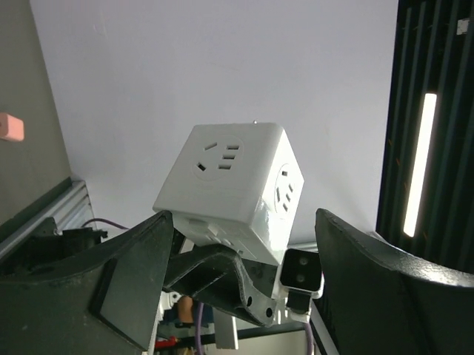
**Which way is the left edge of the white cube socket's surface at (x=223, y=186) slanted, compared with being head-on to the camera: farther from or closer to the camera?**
farther

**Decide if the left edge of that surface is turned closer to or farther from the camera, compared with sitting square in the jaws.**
farther

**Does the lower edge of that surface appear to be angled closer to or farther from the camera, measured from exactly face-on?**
closer

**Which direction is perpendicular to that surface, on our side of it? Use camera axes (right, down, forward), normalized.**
x=-0.37, y=-0.54, z=-0.76

